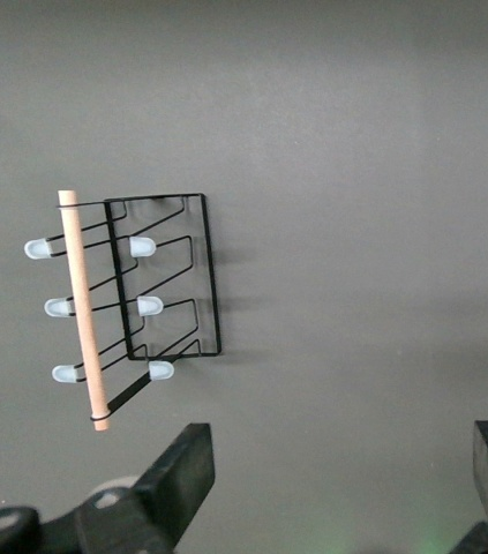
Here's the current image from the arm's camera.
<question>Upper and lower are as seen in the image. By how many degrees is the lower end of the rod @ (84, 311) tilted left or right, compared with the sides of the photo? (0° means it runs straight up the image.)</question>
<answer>right by 8°</answer>
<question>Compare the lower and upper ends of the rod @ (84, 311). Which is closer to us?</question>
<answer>the upper end</answer>
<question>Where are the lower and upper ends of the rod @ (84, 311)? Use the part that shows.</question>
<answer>(102, 430) and (66, 190)</answer>
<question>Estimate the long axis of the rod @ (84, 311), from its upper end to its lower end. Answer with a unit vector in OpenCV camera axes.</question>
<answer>[0.06, 0.98, 0.19]</answer>
